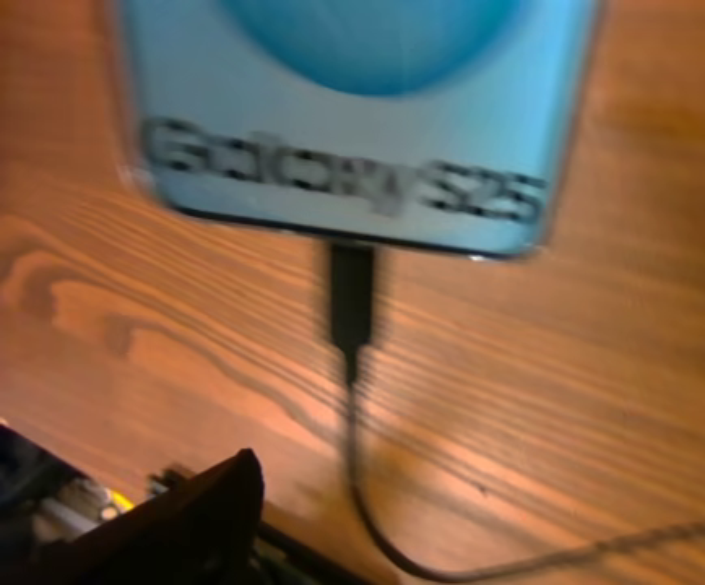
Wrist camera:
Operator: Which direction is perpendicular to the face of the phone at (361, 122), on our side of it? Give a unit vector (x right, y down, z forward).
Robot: [-0.24, 0.42, -0.88]
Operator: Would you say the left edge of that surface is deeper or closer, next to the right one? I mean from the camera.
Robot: deeper
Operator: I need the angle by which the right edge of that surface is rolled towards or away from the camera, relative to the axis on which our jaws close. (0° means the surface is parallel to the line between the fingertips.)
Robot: away by 2°
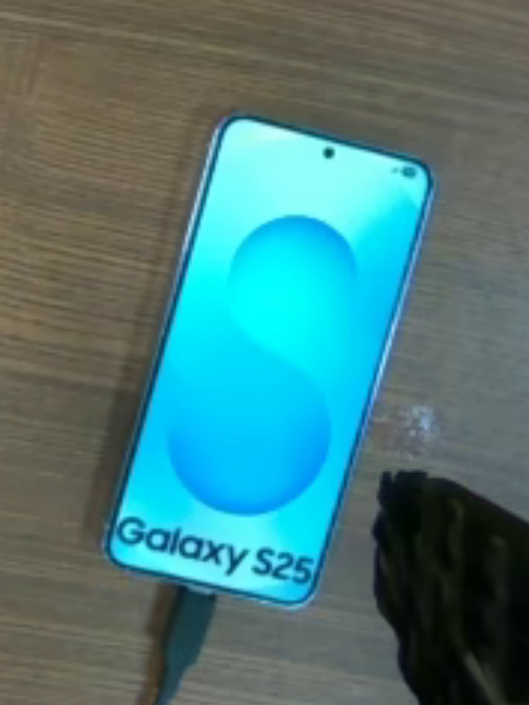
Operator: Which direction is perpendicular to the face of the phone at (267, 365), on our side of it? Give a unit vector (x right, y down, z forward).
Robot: [0.33, 0.23, -0.92]
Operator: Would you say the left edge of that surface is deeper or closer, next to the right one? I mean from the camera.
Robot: closer
